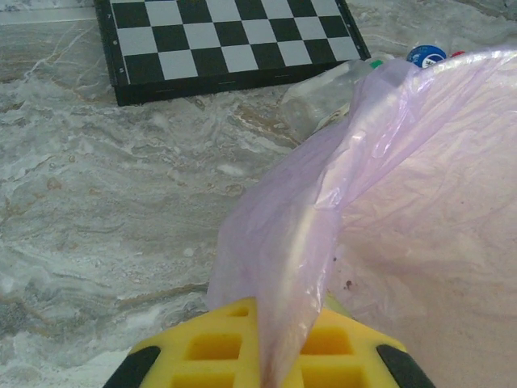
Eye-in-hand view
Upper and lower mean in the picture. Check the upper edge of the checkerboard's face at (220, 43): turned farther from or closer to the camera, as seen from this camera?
farther

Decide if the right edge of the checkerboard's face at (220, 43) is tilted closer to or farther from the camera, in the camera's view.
farther

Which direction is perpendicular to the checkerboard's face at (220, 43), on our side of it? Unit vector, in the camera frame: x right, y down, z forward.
(0.22, -0.29, -0.93)

